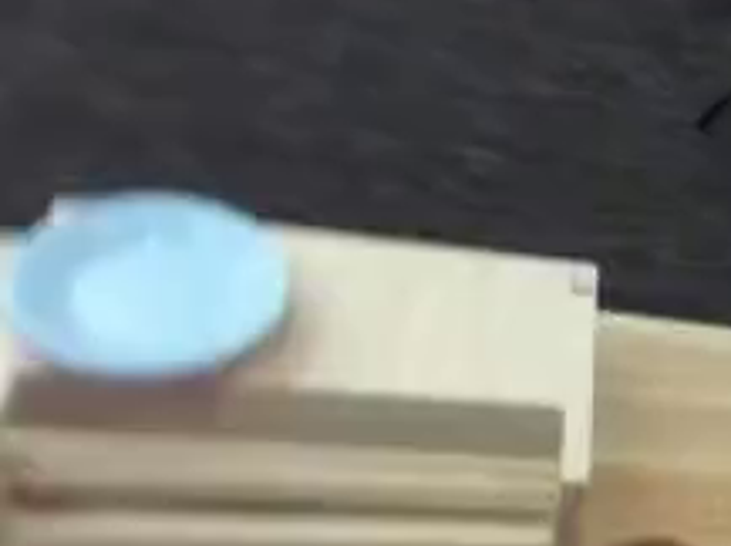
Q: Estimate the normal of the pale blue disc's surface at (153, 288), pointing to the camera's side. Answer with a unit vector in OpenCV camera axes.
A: (0.02, -0.66, -0.75)
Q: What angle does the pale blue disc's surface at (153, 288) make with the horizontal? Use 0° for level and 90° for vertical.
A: 6°
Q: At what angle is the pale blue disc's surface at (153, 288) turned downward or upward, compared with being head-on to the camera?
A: up by 41°
